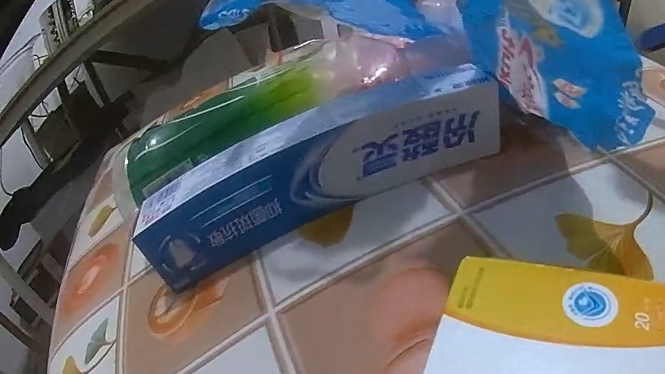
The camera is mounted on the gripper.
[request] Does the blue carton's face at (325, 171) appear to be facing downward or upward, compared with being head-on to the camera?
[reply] down
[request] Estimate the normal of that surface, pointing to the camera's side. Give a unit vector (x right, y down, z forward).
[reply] [0.16, 0.43, -0.89]
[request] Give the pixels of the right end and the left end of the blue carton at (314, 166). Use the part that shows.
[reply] (500, 98) and (147, 270)
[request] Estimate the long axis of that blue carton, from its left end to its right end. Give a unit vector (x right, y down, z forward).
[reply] [0.92, -0.40, -0.02]
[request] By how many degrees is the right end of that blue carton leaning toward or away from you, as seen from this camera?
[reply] 3° toward
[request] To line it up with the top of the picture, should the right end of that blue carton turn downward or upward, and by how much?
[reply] turn it 26° down
